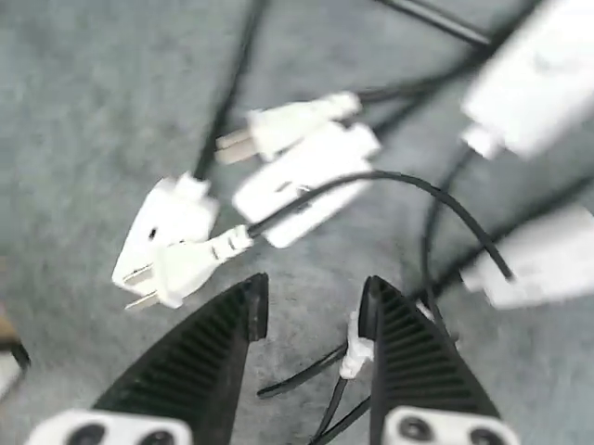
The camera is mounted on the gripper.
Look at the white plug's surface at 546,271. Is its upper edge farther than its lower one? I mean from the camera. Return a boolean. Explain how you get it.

Normal (right, down, forward): (-0.18, 0.49, -0.85)
Result: false

